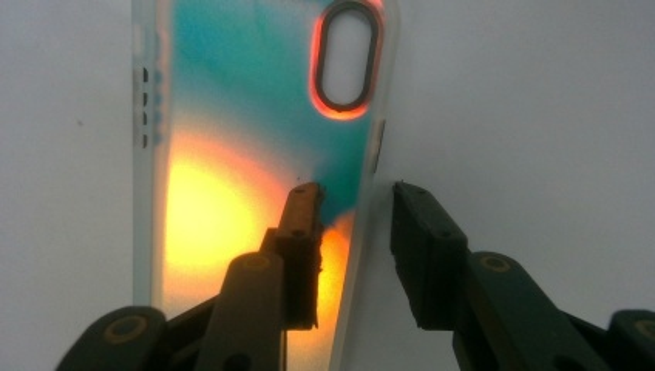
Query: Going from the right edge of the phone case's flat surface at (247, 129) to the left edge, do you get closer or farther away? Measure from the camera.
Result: farther away
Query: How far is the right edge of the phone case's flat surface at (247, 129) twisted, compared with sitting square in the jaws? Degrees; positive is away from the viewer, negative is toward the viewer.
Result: -6
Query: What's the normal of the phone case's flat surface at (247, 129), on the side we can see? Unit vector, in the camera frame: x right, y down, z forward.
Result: x=-0.10, y=0.23, z=-0.97
